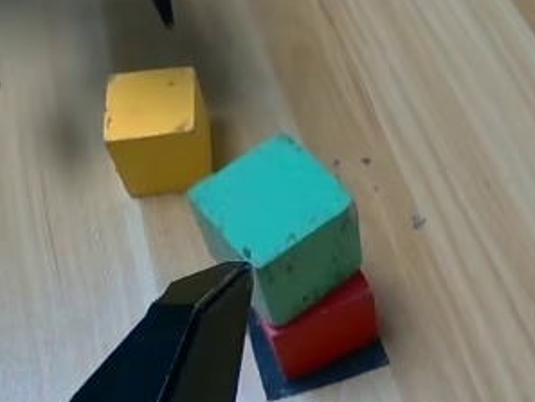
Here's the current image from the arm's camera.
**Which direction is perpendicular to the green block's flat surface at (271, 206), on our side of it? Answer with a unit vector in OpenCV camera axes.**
(-0.19, -0.60, -0.78)

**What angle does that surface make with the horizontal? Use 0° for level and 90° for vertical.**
1 degree.

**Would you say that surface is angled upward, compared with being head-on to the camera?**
Yes.

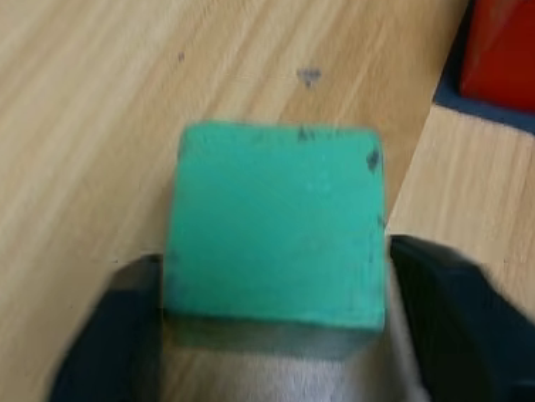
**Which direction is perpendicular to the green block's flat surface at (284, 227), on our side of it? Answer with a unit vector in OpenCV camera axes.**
(0.04, -0.40, -0.92)

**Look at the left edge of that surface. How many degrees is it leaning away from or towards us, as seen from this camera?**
Towards us by 4 degrees.

